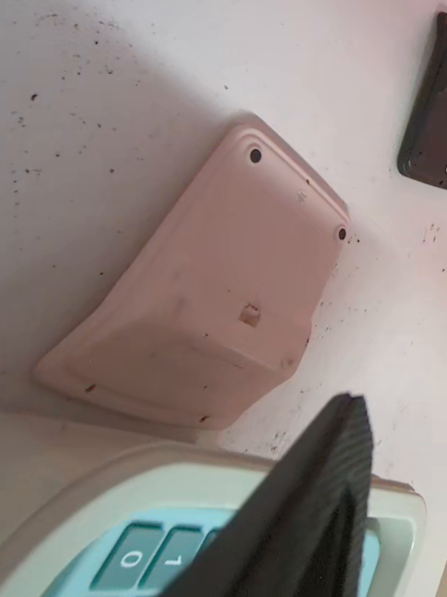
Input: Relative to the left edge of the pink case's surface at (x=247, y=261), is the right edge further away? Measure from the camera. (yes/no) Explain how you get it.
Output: Normal (right, down, forward): (0.64, 0.08, -0.76)
Result: Yes.
